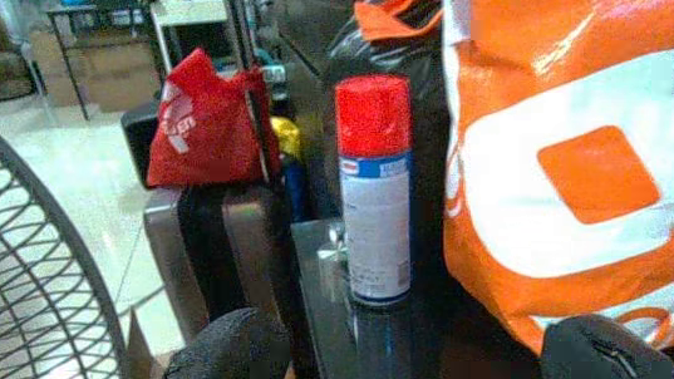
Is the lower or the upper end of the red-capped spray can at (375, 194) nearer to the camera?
The upper end
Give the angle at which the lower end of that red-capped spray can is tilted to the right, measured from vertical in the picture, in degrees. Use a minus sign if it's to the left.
2
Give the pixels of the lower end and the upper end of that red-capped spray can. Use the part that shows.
(378, 305) and (372, 74)
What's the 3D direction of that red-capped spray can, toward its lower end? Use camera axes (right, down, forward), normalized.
x=0.06, y=0.92, z=0.38
